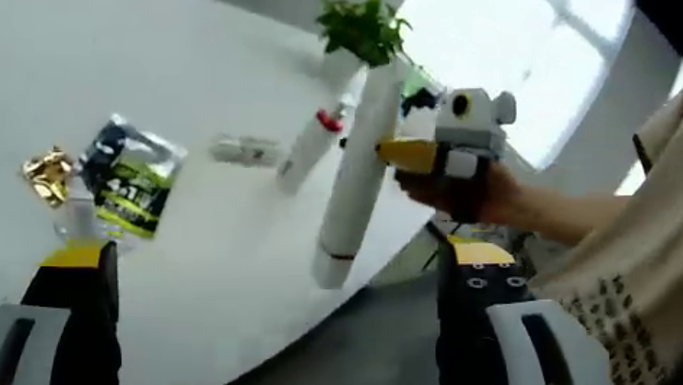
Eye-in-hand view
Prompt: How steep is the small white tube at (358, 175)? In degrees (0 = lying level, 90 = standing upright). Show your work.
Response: Ends: lower (320, 286); upper (387, 59)
Axis, upper to lower (right, down, forward): (-0.27, 0.93, 0.25)
Up: (0.58, -0.65, -0.49)
Result: 62 degrees.

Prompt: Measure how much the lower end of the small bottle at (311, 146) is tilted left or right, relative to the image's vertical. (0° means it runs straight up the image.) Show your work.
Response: Ends: lower (280, 188); upper (341, 103)
Result: 35 degrees left.

